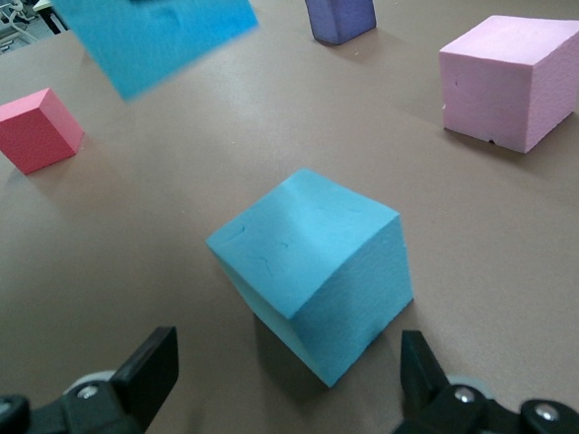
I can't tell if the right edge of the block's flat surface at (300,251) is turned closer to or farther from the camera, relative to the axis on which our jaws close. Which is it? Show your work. Normal (right, down, forward): [-0.30, -0.68, -0.67]
Line between the fingertips: [1.00, -0.01, -0.07]
Result: Closer.
